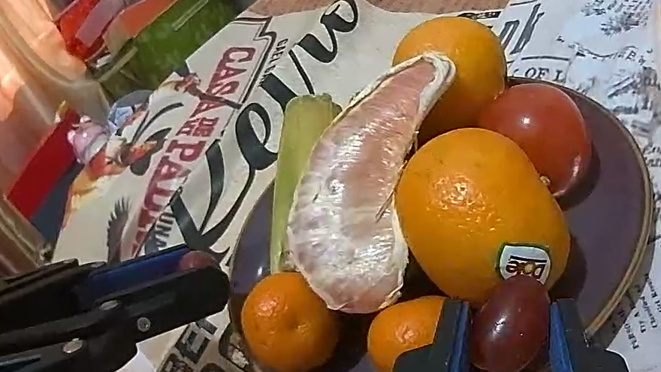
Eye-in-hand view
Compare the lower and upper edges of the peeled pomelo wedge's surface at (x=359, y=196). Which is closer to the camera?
Lower
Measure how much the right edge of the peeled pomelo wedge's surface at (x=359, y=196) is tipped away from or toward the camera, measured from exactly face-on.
19 deg toward
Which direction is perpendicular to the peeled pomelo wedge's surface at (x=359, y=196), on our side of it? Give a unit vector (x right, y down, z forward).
x=-0.34, y=-0.43, z=-0.83
